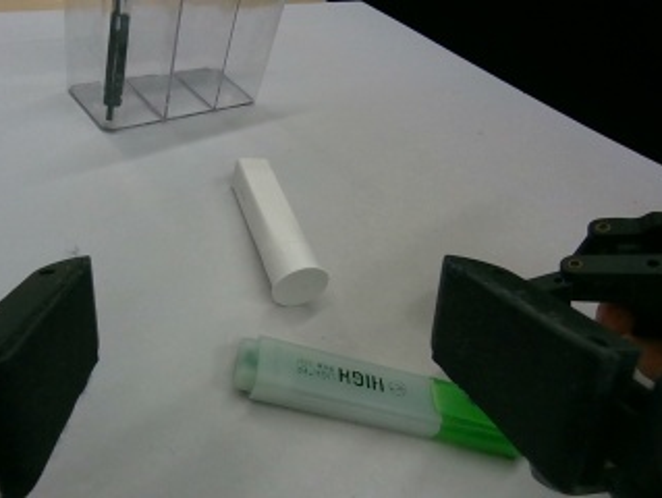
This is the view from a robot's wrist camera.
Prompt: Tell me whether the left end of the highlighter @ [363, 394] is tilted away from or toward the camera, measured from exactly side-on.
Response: Toward the camera

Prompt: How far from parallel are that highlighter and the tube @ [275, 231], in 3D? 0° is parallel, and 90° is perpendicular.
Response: 68 deg

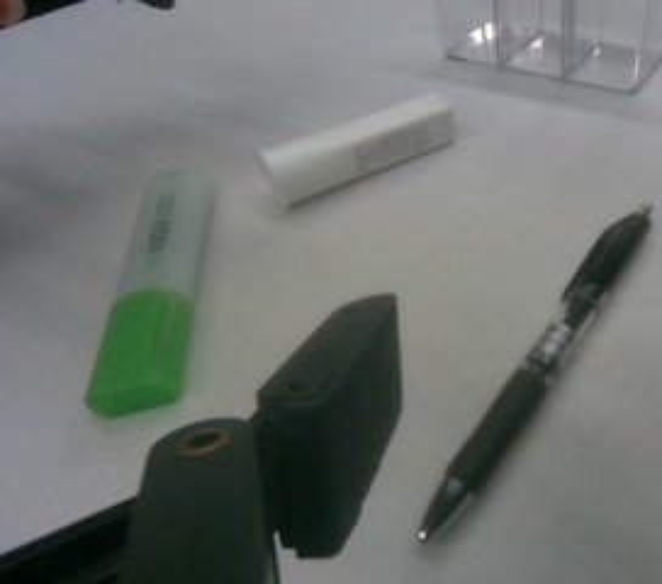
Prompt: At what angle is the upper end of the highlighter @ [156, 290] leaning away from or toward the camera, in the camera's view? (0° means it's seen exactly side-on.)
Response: 45 deg away from the camera

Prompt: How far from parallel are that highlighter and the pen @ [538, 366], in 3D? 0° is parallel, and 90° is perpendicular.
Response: 45 deg

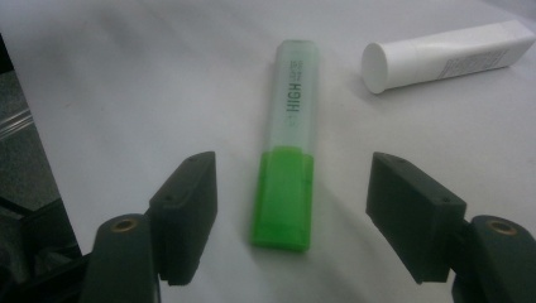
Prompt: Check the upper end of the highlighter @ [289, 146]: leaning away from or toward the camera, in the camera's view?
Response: Away from the camera

